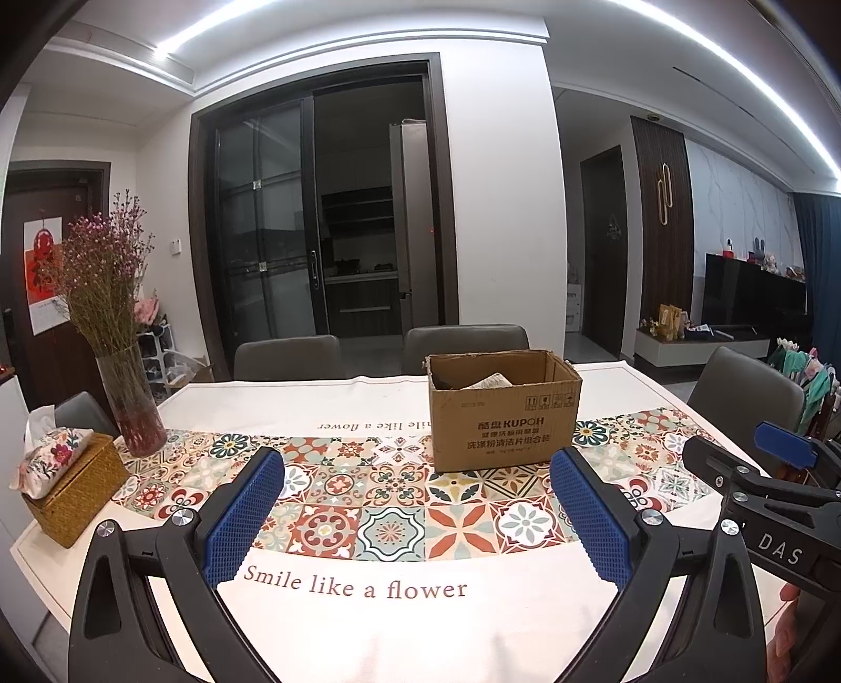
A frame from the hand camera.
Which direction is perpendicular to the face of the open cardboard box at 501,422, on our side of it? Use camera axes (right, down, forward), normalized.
(0.00, 0.31, -0.95)
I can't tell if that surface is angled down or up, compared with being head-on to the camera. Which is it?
down
